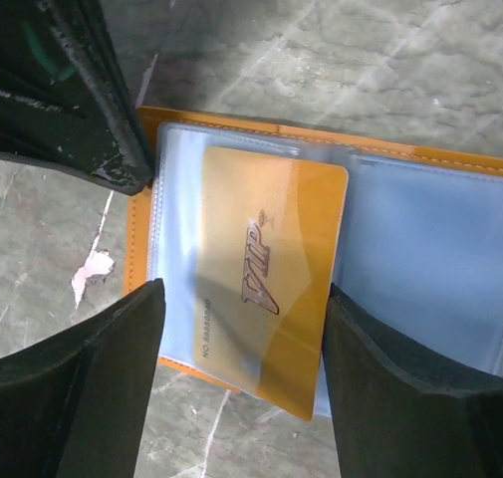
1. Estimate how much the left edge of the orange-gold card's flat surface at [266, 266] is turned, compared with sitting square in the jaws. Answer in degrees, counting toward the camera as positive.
-27
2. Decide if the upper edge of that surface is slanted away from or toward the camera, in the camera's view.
Toward the camera.
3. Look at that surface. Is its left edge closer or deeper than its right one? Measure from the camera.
Deeper.
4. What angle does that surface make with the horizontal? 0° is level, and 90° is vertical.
9°.
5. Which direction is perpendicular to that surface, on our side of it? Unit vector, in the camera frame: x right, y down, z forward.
(-0.46, 0.17, -0.87)
